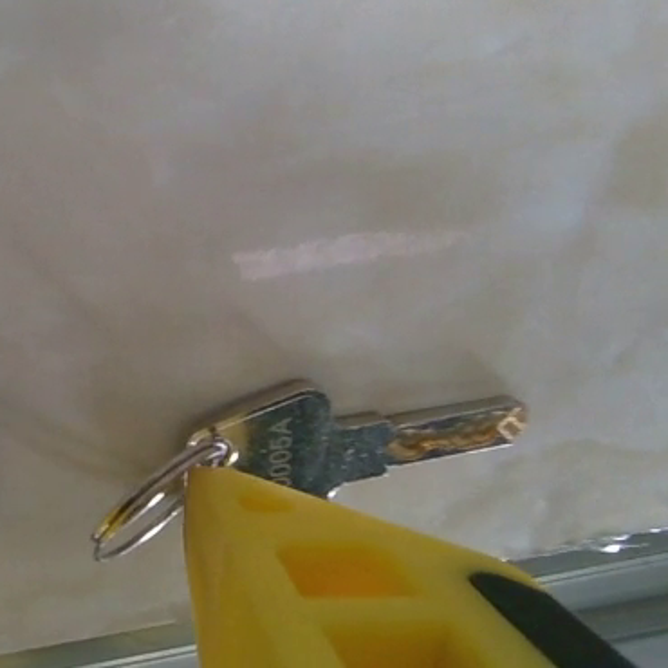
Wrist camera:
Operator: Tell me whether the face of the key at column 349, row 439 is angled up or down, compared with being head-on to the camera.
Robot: down
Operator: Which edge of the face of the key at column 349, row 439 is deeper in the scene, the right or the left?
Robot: the right edge
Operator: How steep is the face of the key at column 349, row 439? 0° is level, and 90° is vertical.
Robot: 3°
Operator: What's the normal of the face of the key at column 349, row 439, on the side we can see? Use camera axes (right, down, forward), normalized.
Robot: (0.45, 0.39, -0.81)
